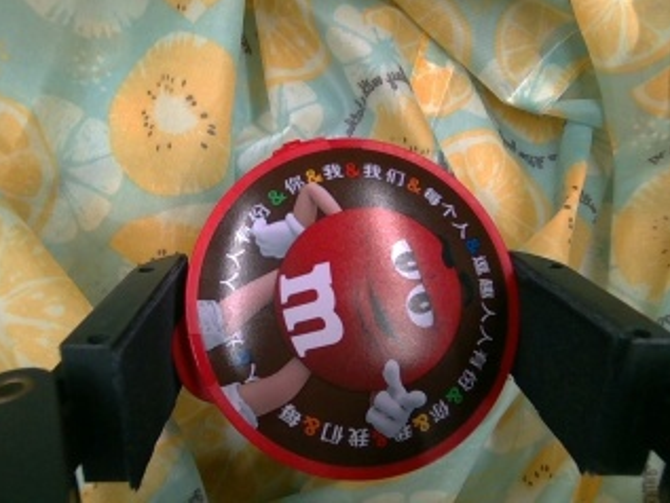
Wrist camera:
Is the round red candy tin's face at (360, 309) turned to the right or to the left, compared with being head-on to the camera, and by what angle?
Right by 12 degrees.

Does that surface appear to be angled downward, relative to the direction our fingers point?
No.

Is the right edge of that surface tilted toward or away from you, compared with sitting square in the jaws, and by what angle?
Away by 5 degrees.

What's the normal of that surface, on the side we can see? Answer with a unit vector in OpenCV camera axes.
[0.15, -0.10, -0.98]

